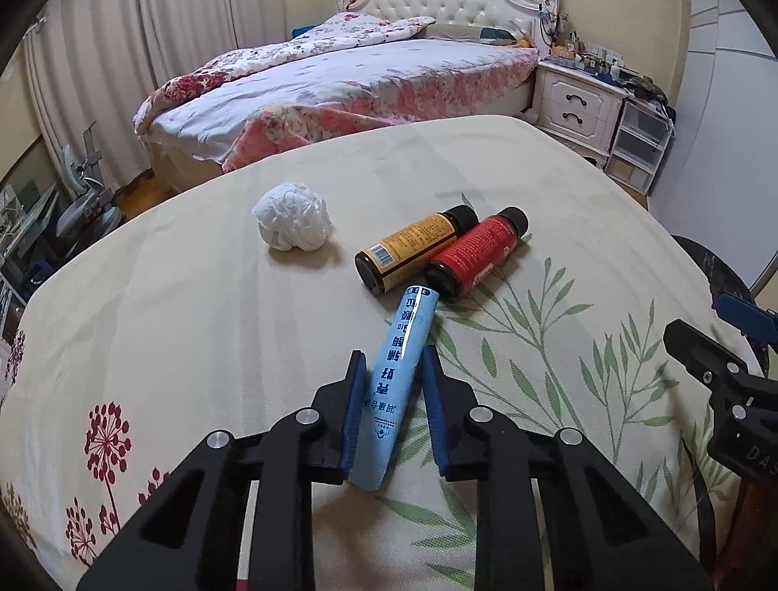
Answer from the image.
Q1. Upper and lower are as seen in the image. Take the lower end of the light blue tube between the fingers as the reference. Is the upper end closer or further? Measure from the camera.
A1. Further

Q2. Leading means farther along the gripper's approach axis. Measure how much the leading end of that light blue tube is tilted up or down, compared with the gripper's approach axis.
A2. 40° up

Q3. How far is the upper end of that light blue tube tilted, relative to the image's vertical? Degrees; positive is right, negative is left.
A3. 16

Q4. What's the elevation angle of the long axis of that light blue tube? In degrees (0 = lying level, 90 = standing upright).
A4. 3°

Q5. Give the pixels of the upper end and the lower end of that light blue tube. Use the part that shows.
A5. (420,285) and (361,488)

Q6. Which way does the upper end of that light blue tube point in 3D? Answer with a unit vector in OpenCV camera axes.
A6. x=0.27, y=-0.81, z=0.52

